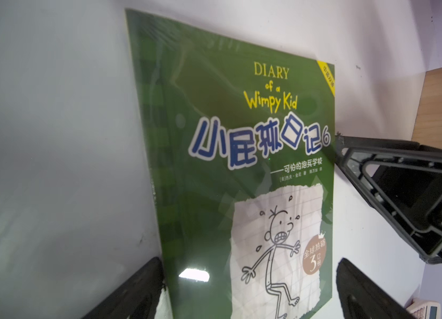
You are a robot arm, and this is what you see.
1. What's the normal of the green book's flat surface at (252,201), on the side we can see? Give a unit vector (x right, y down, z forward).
[0.45, 0.09, -0.89]
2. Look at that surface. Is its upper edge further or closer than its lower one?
Closer
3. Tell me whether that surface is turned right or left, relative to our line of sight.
Right
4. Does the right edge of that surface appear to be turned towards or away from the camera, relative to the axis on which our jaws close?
Away from the camera
